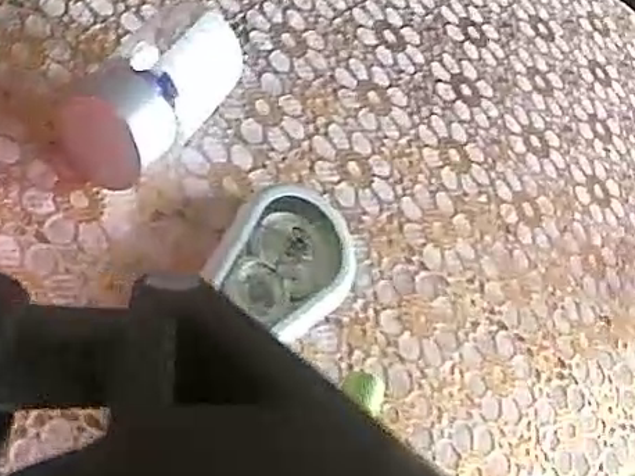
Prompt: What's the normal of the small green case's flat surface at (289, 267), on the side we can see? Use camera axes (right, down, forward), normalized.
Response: [0.51, -0.50, -0.70]

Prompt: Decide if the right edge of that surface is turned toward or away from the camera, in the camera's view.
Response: away from the camera

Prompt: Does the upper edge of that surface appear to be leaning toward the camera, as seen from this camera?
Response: no

